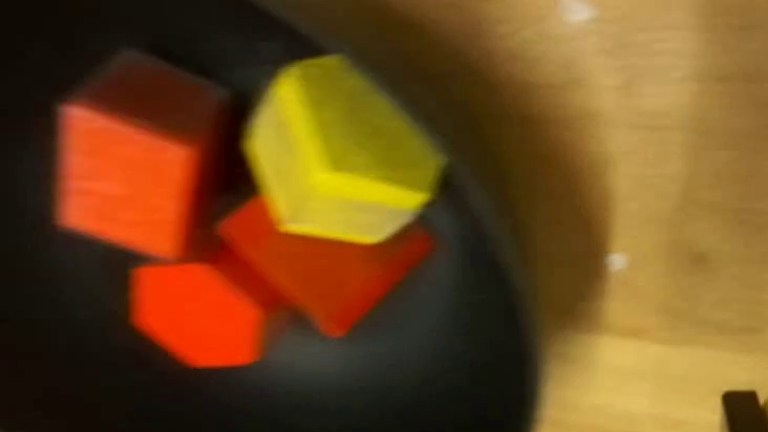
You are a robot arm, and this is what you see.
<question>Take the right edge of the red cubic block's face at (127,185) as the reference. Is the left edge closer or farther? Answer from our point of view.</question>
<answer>farther</answer>
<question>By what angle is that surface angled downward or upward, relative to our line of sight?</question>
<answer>downward by 33°</answer>
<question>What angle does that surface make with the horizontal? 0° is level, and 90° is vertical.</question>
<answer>18°</answer>
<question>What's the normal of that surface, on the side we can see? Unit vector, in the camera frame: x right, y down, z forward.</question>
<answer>[-0.10, 0.54, -0.84]</answer>
